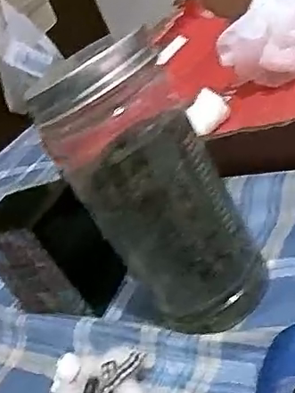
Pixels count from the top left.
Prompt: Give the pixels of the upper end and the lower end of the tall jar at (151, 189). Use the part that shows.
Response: (74, 51) and (241, 320)

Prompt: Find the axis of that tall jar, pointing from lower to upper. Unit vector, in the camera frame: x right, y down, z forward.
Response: x=-0.52, y=-0.77, z=-0.38

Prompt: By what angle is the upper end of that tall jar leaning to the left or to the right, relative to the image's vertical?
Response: 32 deg left

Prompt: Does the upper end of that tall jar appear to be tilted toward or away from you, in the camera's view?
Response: toward

